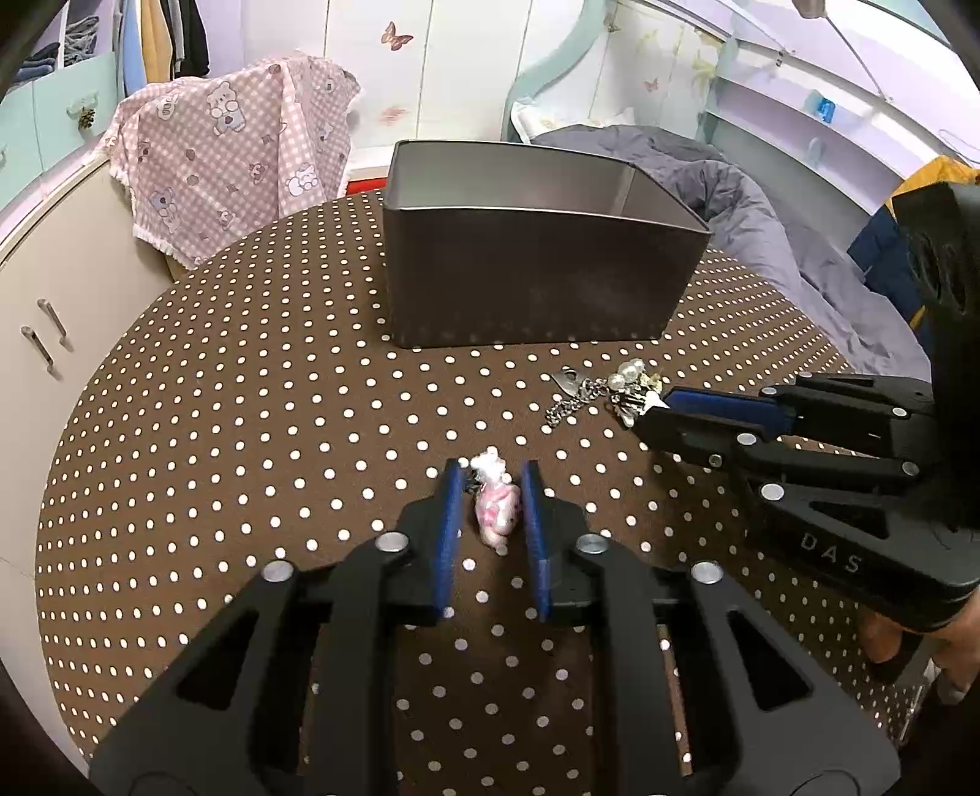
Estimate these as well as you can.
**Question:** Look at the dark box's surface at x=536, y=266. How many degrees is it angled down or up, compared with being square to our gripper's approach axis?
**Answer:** 36 degrees down

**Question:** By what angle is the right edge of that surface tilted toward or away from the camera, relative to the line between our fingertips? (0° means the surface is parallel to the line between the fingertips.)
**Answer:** 9 degrees away

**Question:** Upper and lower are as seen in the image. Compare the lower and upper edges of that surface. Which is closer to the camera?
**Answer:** upper

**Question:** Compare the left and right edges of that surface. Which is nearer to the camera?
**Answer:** left

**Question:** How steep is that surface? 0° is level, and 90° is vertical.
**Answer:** 90 degrees

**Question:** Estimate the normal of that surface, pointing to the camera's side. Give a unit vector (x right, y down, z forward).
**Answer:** x=0.16, y=0.80, z=-0.58

